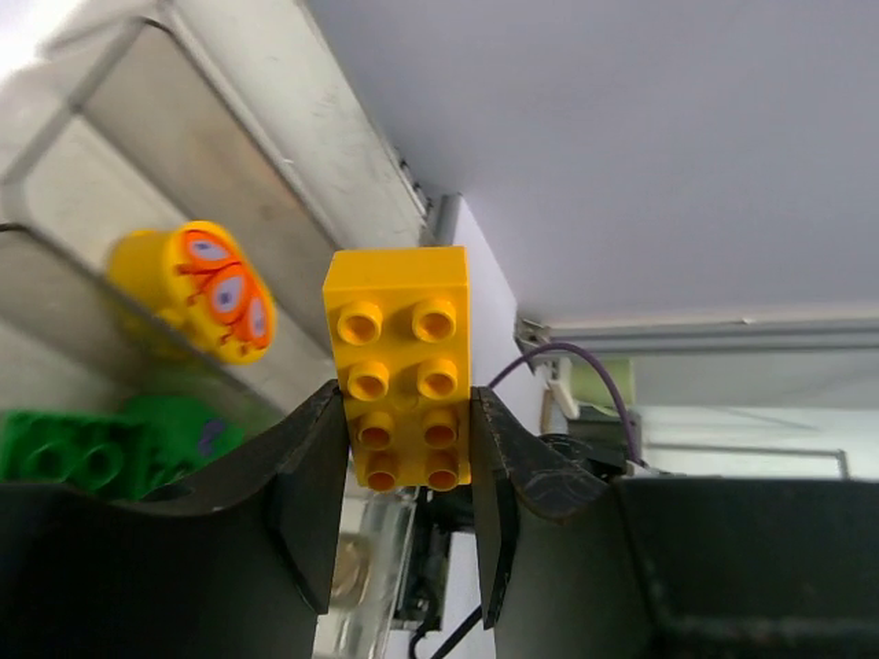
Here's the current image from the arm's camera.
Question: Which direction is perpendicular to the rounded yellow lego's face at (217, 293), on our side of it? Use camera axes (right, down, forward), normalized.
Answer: (0.91, -0.07, -0.41)

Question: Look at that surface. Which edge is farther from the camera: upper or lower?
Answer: the upper edge

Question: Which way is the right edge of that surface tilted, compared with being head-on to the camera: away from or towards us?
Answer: away from us

